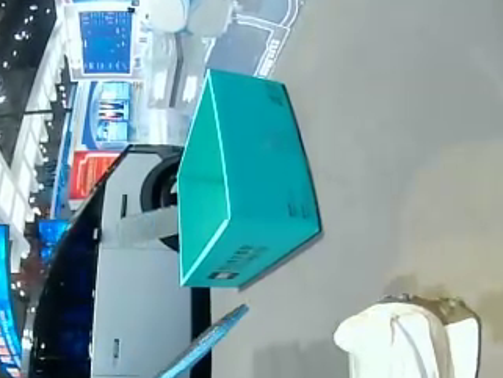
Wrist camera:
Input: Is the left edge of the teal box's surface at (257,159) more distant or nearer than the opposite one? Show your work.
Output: Normal (right, down, forward): (0.38, -0.49, -0.79)
Result: nearer
